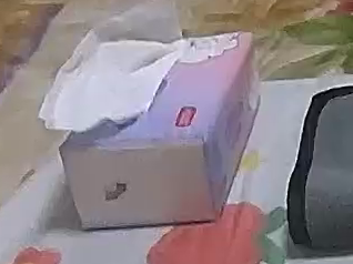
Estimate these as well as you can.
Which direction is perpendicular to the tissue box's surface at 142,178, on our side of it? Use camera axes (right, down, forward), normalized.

[-0.26, 0.43, -0.87]

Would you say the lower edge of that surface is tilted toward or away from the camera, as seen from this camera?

Away from the camera.

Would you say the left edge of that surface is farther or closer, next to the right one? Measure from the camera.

Farther.

